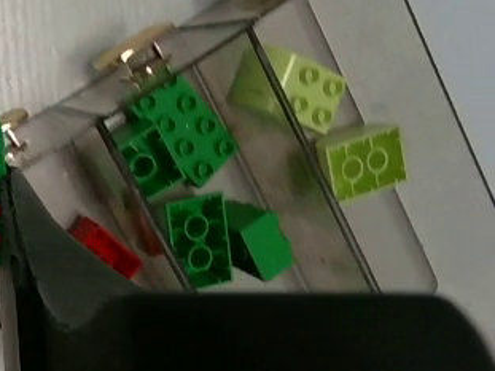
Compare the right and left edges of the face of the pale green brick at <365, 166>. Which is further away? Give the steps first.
Normal (right, down, forward): [0.51, 0.22, -0.83]
Result: right
